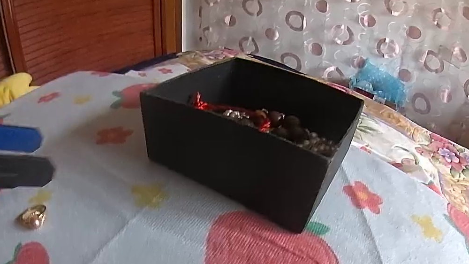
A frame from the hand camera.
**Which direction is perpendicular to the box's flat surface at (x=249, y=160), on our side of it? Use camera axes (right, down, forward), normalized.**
x=-0.51, y=0.37, z=-0.78

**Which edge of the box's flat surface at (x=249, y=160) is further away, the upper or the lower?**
the lower edge

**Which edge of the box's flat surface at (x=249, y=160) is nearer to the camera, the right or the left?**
the right edge

